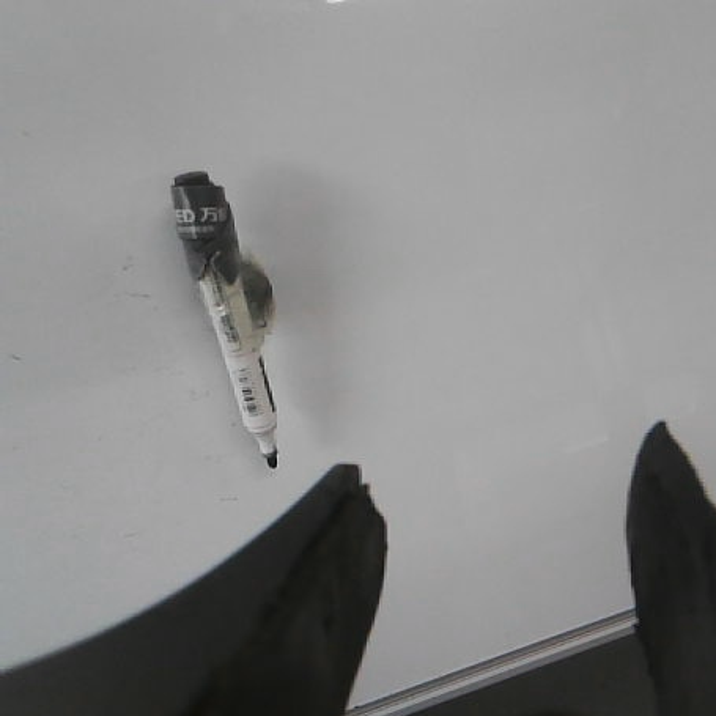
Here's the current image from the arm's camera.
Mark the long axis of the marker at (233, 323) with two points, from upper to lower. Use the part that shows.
(189, 173) and (274, 466)
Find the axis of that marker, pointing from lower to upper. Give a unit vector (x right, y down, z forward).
x=-0.18, y=-0.87, z=-0.46
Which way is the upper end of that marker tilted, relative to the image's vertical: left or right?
Left
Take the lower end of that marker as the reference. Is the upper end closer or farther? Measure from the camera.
Closer
